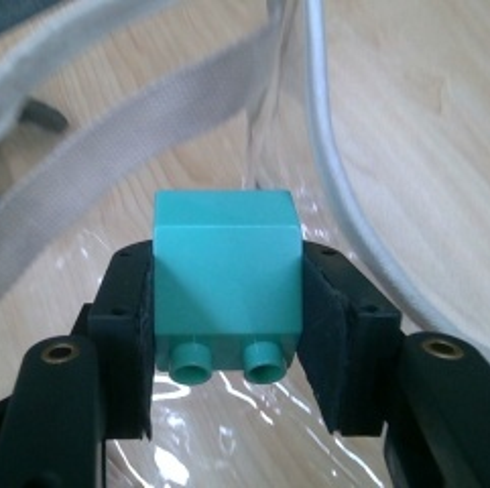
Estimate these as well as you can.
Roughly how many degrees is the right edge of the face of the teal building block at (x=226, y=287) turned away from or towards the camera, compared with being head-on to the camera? 6° away.
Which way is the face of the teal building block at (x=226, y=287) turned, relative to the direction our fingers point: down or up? Up.
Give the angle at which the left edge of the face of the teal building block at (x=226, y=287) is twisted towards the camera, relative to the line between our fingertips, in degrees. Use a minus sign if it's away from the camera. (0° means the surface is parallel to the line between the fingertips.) 0
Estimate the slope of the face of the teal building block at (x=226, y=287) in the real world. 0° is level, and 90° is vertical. 18°.
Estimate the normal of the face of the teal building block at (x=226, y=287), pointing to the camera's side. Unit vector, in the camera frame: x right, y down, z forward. [0.14, -0.05, -0.99]
